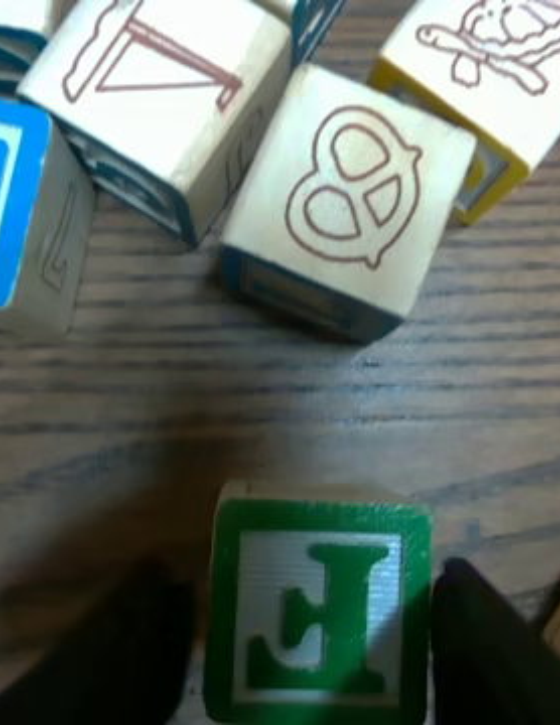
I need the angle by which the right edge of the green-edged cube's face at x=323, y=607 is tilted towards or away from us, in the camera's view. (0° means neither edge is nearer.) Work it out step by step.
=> Normal (right, down, forward): x=0.00, y=-0.14, z=-0.99
Result: Away from us by 4°
